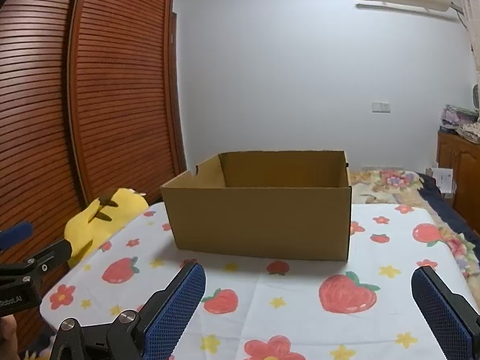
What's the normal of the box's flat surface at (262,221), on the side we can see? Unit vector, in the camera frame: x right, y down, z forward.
[-0.34, 0.37, -0.87]

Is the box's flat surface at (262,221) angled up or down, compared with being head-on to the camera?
Down

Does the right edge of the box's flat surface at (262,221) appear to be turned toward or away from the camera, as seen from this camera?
Toward the camera

